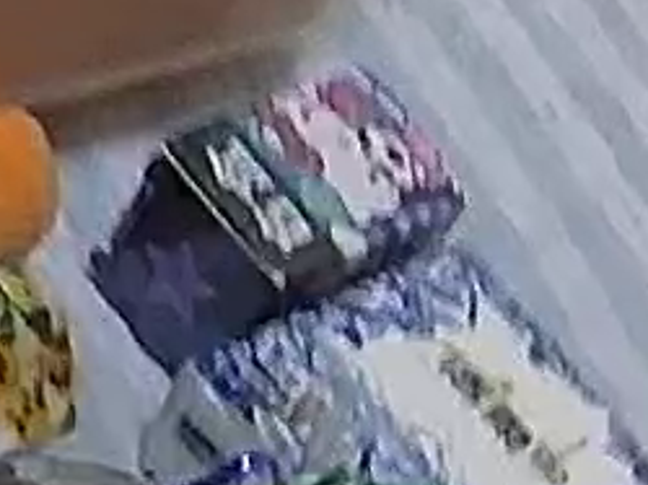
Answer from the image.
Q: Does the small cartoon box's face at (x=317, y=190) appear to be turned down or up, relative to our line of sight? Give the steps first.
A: Normal (right, down, forward): [0.55, -0.61, -0.57]
Result: Up
